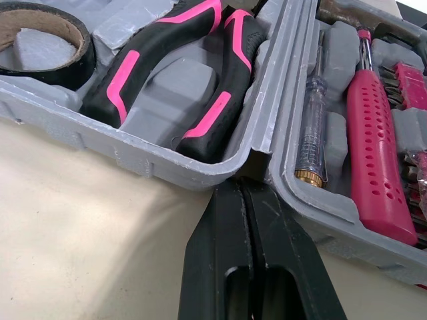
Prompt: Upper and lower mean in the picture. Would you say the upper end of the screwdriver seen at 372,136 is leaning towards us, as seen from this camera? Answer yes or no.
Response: No.

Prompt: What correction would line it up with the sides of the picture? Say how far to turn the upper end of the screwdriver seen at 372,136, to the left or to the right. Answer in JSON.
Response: {"turn": "right", "degrees": 6}

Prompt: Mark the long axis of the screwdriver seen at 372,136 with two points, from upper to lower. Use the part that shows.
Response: 360,28 and 383,244

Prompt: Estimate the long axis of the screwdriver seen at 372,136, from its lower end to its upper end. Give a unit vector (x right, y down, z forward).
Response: x=0.30, y=-0.74, z=0.60

